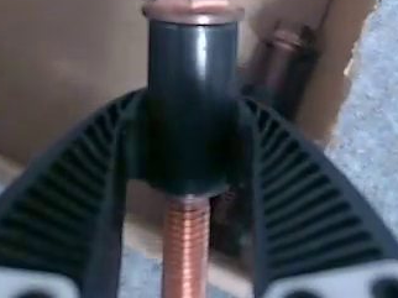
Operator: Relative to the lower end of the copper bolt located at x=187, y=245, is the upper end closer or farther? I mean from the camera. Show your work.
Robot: Ends: upper x=190, y=195; lower x=184, y=297
Axis, lower to upper (right, down, forward): x=0.05, y=-0.95, z=-0.31
Result: closer
